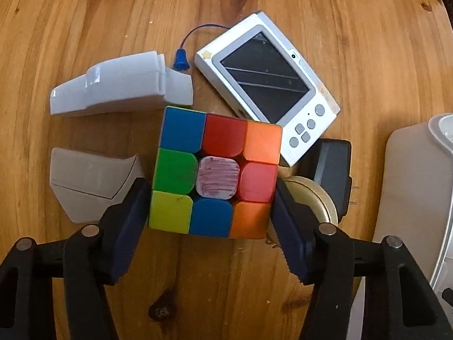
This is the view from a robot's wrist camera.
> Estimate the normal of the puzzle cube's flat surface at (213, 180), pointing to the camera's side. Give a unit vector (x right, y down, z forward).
[0.20, 0.10, -0.97]
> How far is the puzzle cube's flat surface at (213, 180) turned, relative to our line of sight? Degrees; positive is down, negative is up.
8
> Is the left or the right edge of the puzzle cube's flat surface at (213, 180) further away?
the right edge
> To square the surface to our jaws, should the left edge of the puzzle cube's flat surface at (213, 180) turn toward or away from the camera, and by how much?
turn it 6° away from the camera
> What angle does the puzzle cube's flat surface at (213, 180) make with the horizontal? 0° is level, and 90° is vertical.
1°
